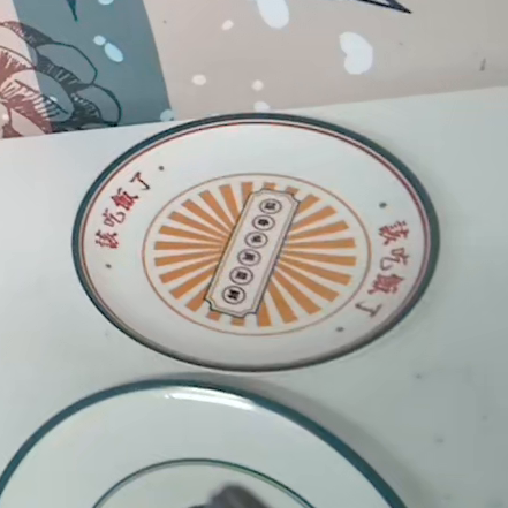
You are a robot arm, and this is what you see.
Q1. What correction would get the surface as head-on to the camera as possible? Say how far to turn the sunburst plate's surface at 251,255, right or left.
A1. turn it 8 degrees right

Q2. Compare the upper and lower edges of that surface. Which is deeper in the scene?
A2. the upper edge

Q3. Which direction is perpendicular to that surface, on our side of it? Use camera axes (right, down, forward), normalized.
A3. [-0.11, -0.63, -0.77]

